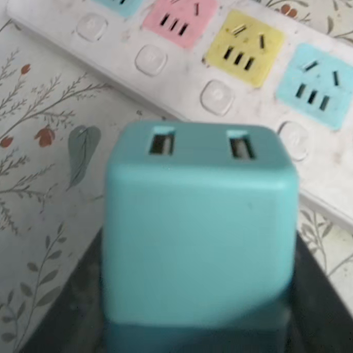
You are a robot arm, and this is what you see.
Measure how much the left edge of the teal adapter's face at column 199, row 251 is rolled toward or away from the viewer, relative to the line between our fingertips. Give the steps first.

Normal (right, down, forward): [-0.05, 0.44, -0.90]
Line between the fingertips: [1.00, 0.00, -0.04]
Result: 1° away from the viewer

